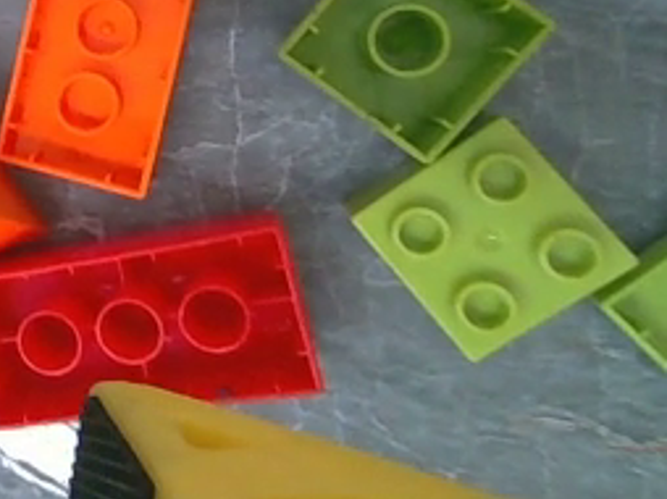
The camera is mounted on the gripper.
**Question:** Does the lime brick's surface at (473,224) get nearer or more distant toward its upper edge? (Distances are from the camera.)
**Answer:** Nearer

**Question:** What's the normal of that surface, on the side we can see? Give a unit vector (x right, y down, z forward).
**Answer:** x=0.05, y=0.19, z=-0.98

